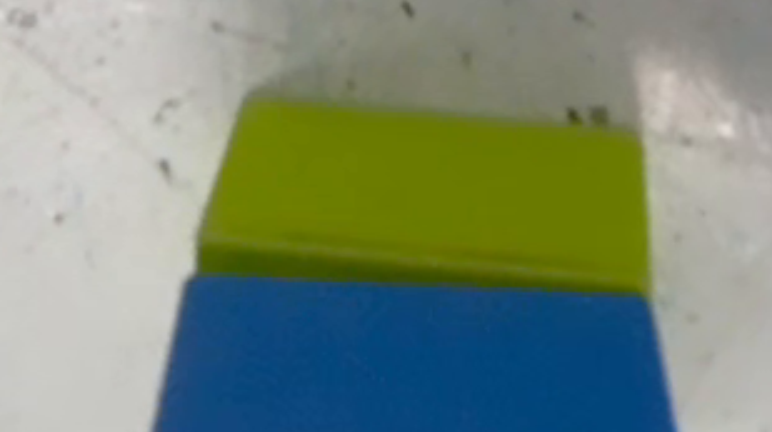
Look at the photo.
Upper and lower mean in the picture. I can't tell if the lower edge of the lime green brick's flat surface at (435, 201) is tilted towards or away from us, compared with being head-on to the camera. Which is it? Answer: towards
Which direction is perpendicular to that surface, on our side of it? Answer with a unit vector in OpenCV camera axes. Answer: (0.07, -0.83, -0.55)
